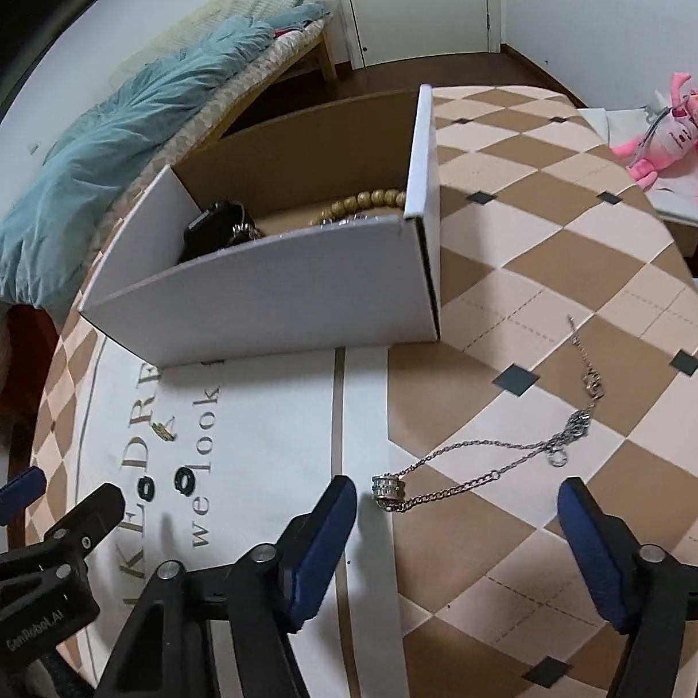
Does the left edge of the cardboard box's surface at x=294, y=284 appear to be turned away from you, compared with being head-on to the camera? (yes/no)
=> Yes.
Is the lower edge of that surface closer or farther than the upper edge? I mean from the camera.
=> Farther.
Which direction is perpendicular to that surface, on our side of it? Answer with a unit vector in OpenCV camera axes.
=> x=-0.09, y=0.89, z=-0.46
